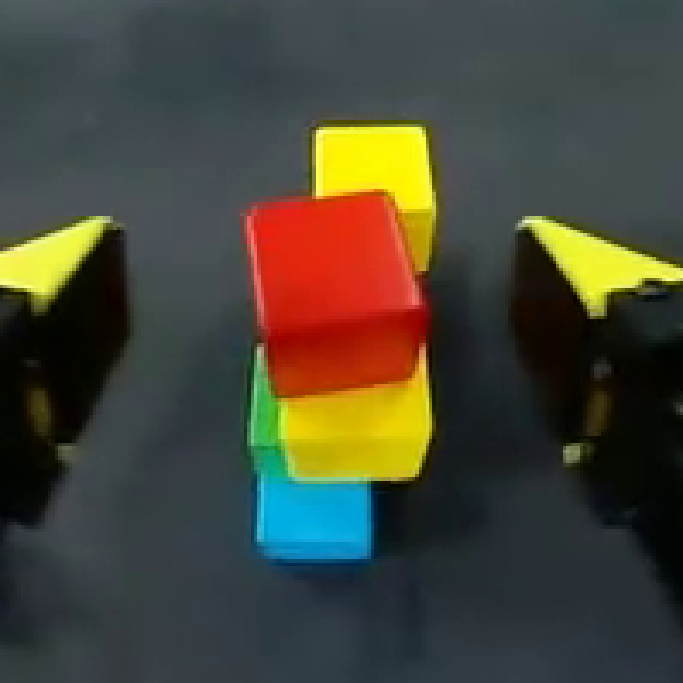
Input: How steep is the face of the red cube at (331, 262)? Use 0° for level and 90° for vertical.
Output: 1 deg
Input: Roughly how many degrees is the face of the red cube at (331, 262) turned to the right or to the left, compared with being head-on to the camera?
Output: to the left by 3 deg
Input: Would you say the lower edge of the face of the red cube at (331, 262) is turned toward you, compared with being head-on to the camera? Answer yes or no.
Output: yes
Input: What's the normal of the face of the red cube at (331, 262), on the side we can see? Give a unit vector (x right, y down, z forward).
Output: (-0.04, -0.44, -0.89)
